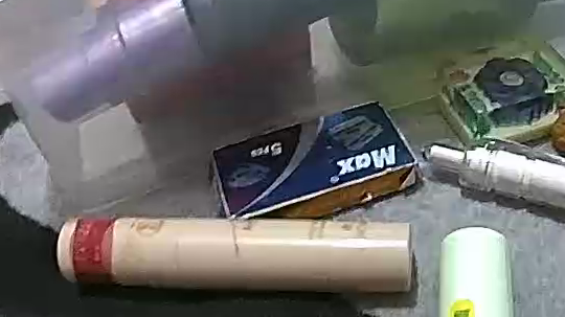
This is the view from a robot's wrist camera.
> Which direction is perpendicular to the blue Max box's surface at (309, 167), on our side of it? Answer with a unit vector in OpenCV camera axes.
(-0.17, -0.71, -0.68)
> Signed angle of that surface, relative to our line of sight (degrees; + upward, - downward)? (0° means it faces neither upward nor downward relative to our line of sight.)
45
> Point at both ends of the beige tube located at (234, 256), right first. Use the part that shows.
(414, 262) and (56, 247)
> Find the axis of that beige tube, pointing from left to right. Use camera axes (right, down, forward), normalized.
(0.98, 0.03, -0.17)
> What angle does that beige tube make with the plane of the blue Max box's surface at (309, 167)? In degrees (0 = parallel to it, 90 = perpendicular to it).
4°.
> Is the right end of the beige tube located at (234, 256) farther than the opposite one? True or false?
False.
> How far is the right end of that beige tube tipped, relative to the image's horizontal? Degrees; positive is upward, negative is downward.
-2
